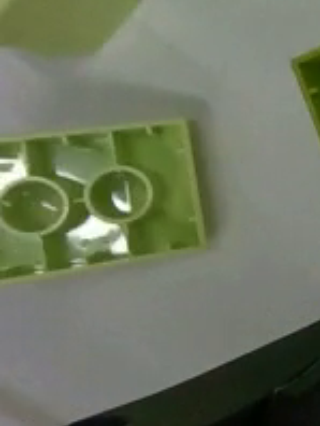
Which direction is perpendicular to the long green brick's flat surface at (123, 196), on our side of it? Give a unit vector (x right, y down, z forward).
[-0.26, 0.09, -0.96]
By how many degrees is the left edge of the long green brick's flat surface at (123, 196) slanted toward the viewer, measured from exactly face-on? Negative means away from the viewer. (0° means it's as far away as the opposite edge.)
-17
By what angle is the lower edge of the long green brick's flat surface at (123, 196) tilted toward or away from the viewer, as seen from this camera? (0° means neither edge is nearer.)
4 degrees away from the viewer.
